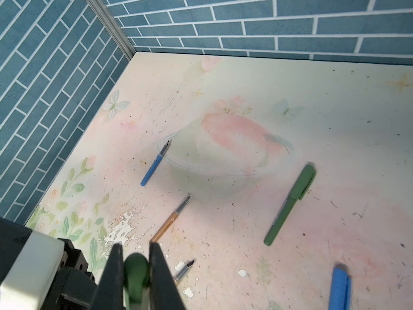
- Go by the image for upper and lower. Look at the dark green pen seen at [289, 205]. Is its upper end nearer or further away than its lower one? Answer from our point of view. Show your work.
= Ends: upper [313, 165]; lower [265, 244]
Axis, lower to upper (right, down, forward): x=0.53, y=-0.83, z=0.18
Result: Further away.
